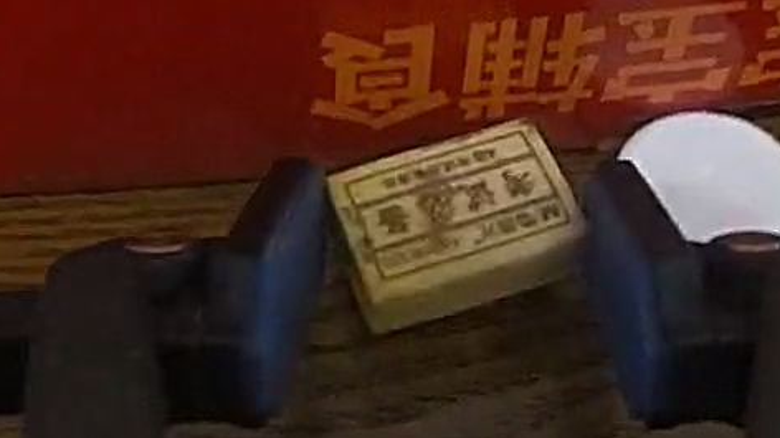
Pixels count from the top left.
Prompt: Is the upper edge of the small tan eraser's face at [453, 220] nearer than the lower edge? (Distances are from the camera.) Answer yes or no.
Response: No

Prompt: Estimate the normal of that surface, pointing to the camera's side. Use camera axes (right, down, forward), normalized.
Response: x=-0.03, y=-0.54, z=-0.84

